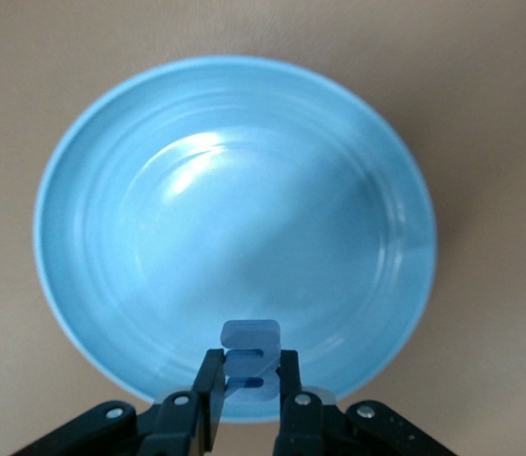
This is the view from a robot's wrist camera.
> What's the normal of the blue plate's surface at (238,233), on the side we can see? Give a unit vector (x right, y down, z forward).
(-0.05, 0.32, -0.95)
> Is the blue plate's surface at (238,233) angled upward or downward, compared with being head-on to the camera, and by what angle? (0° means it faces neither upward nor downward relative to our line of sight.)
down by 20°
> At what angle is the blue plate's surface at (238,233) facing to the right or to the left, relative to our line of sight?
left by 7°
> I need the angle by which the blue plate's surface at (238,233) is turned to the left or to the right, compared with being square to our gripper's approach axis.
left by 1°
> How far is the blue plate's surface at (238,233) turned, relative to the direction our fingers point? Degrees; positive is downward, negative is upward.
14
